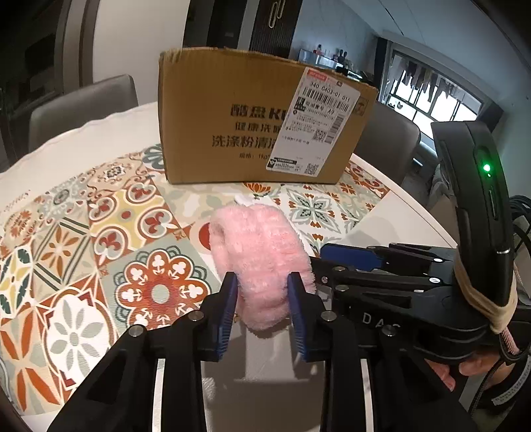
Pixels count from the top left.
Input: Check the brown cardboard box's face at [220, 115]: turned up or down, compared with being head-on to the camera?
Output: Down.
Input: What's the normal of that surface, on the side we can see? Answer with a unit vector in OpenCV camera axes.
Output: [0.24, 0.73, -0.64]
